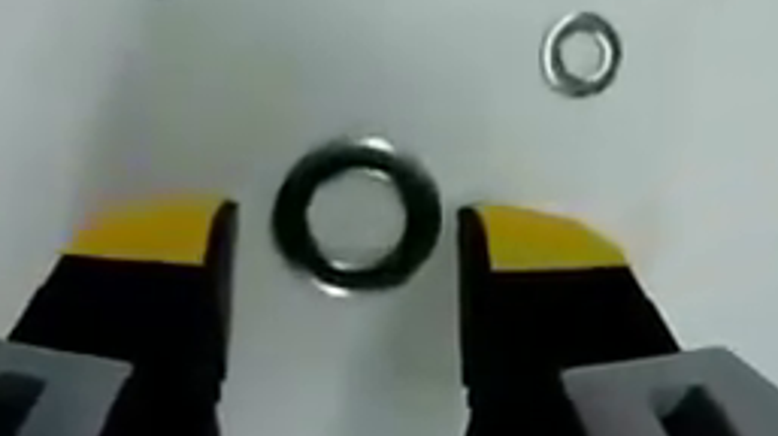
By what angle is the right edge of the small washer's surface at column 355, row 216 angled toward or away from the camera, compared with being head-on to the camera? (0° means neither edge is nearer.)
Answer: Away from the camera by 2°
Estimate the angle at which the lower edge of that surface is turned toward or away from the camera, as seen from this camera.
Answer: Away from the camera by 12°
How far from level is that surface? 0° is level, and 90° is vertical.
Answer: 0°
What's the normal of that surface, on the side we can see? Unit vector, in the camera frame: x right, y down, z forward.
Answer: (0.08, 0.21, -0.97)
